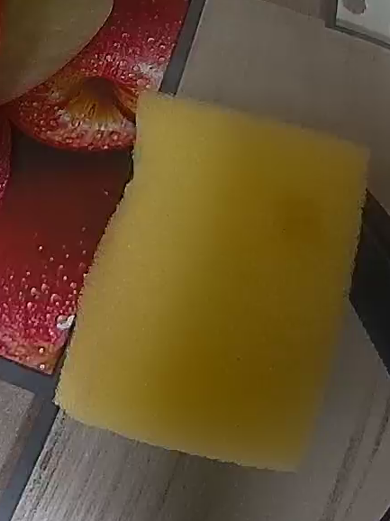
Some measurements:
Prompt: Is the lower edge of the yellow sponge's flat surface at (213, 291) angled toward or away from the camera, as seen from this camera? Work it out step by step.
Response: Normal (right, down, forward): (0.18, -0.23, -0.96)
Result: Toward.

